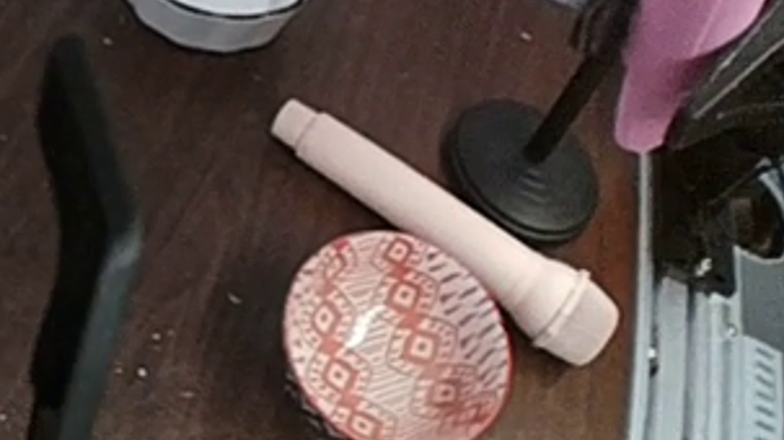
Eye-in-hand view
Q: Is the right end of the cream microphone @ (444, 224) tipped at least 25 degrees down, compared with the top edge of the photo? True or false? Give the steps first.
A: Ends: right (606, 344); left (280, 109)
Result: True
